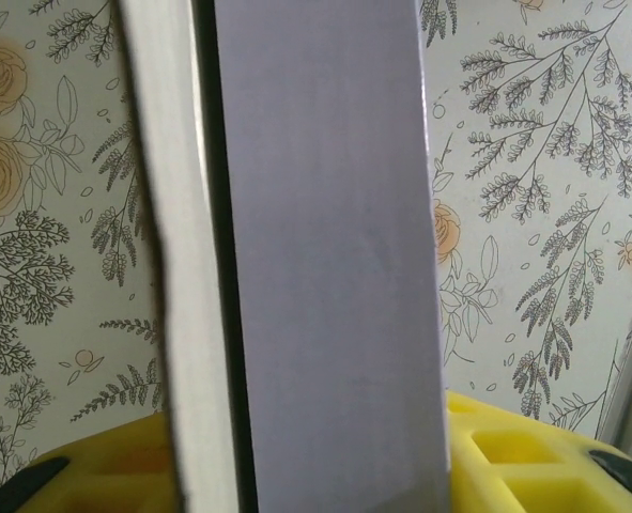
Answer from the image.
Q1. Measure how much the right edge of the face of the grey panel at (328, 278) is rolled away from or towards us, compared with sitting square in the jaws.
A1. 2° away from us

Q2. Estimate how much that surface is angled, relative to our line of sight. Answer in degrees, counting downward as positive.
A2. 5

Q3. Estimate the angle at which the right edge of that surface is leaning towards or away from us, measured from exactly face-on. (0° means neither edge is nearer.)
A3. 3° away from us

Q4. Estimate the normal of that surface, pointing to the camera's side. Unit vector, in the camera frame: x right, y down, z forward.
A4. x=0.01, y=0.04, z=-1.00

